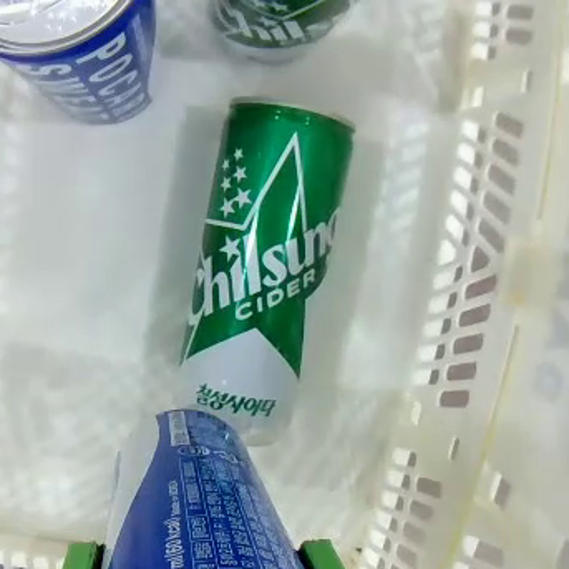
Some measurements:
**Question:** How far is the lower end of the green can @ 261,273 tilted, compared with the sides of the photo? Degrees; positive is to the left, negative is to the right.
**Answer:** 11

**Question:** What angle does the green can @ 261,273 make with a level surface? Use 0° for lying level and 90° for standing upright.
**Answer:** 1°

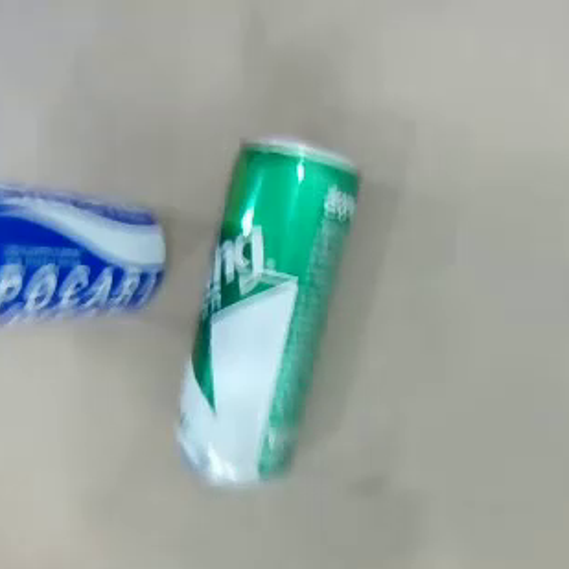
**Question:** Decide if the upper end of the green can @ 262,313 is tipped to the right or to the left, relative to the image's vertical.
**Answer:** to the right

